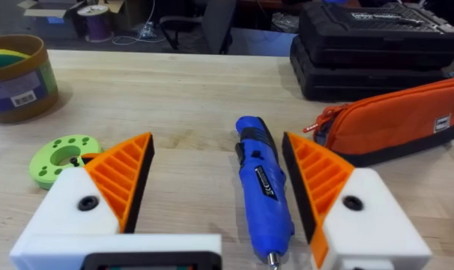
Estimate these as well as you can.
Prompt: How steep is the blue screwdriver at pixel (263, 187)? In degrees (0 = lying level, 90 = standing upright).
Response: 1 degree

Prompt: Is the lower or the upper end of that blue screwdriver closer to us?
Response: lower

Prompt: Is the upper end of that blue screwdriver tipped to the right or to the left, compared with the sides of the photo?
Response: left

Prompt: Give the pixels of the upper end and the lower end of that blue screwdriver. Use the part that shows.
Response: (251, 115) and (275, 269)

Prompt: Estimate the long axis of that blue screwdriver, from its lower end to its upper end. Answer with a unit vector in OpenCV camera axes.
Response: [-0.02, -0.66, 0.75]

